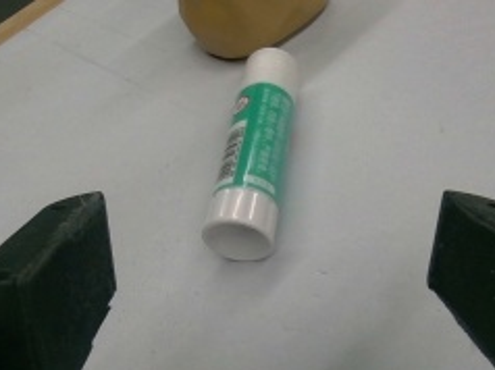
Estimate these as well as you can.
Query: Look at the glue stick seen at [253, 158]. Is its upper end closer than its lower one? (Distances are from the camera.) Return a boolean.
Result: False
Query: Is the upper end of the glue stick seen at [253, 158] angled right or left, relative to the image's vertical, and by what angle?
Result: 10° right.
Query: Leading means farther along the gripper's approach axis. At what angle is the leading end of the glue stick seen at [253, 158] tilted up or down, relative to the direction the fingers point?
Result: 41° up.
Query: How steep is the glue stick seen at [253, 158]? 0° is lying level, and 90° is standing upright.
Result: 1°.
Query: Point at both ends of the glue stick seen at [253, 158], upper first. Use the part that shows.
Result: [274, 48] and [235, 260]
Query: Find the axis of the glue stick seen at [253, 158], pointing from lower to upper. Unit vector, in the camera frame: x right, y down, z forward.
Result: x=0.14, y=-0.76, z=0.63
